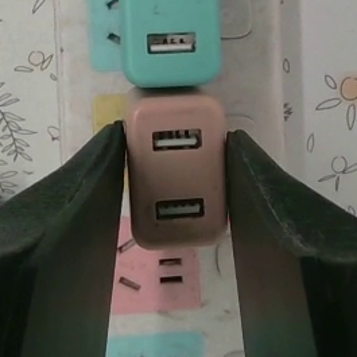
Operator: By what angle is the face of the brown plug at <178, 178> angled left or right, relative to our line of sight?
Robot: 3 deg right
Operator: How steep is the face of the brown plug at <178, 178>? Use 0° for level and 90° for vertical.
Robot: 2 deg
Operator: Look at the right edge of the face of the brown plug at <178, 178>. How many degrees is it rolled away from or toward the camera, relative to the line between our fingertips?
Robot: 4 deg away
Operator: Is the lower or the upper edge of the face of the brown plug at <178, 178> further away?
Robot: Lower
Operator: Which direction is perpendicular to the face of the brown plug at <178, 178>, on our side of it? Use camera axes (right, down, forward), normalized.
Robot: [0.06, 0.24, -0.97]
